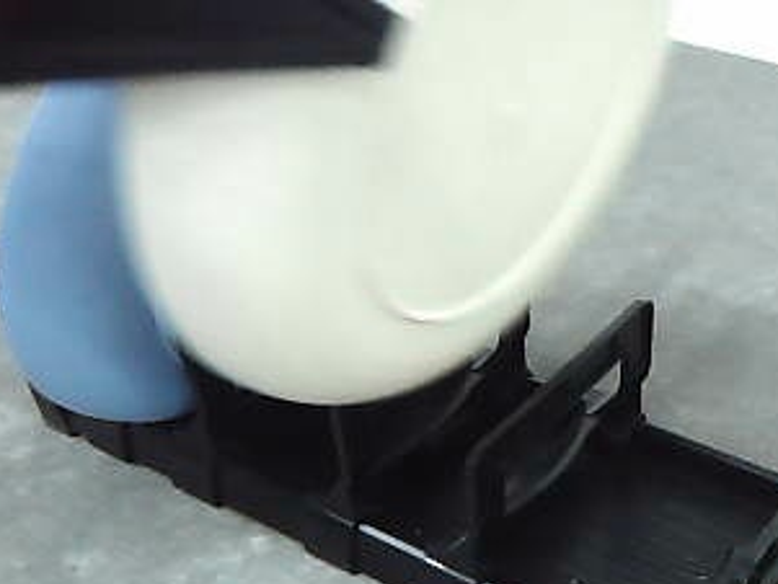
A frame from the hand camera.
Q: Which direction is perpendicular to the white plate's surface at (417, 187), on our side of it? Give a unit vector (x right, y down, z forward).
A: [0.50, 0.41, -0.76]
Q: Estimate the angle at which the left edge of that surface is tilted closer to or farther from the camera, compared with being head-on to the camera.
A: Closer by 34°
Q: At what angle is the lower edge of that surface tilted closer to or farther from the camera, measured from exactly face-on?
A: Farther by 24°
